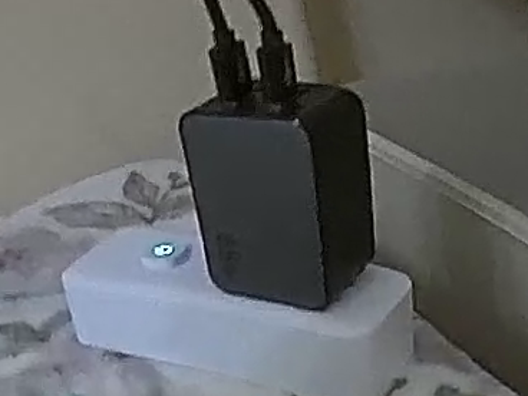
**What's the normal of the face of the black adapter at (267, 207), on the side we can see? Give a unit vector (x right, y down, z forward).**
(-0.40, 0.42, -0.81)

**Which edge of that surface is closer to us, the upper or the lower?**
upper

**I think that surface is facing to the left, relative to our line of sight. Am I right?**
yes

